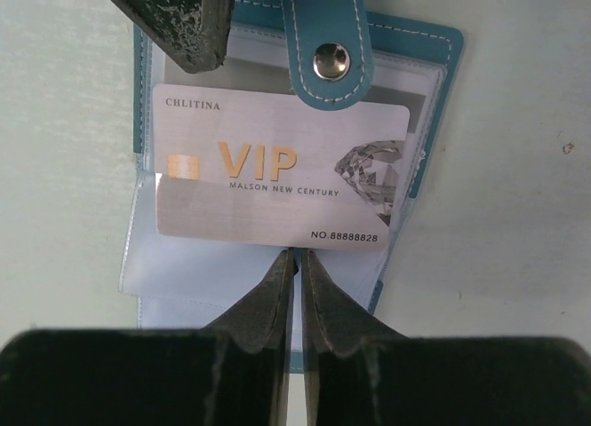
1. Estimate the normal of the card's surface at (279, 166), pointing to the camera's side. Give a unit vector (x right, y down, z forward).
x=0.00, y=0.35, z=-0.94
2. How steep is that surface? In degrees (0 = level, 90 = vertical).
6°
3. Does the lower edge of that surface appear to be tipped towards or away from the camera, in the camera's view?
away
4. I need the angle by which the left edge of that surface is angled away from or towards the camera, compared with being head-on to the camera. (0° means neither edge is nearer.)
2° away
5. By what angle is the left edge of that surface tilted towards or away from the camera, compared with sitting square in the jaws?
1° towards
